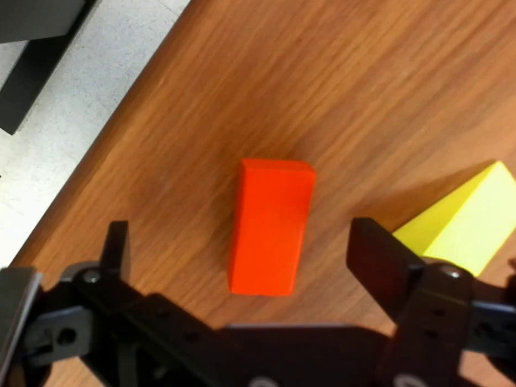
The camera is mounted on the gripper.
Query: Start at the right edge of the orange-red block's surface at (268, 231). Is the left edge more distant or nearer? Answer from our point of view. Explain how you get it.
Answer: Normal (right, down, forward): x=0.18, y=0.37, z=-0.91
Result: Nearer
